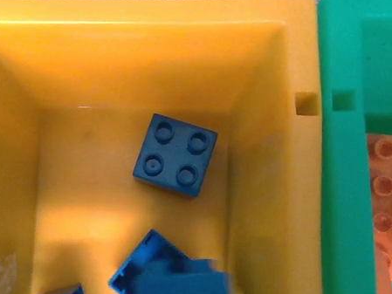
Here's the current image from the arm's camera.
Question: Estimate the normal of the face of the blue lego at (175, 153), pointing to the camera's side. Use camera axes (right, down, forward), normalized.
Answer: [0.12, -0.16, -0.98]

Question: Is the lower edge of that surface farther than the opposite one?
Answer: no

